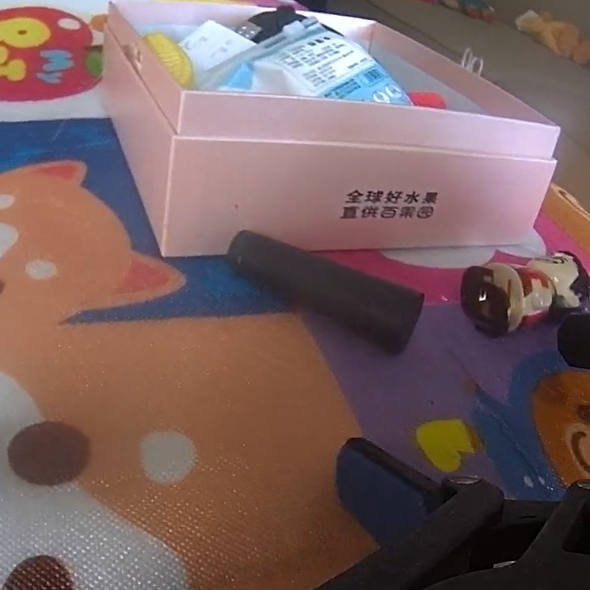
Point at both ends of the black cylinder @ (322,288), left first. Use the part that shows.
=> (229,247) and (414,329)
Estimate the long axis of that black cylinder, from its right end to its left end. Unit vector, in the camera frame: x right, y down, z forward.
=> (-0.86, -0.39, 0.33)
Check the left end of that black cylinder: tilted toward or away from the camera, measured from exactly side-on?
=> away from the camera
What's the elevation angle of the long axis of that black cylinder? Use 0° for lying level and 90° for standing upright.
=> 3°
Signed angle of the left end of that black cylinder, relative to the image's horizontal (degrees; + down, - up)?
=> -24
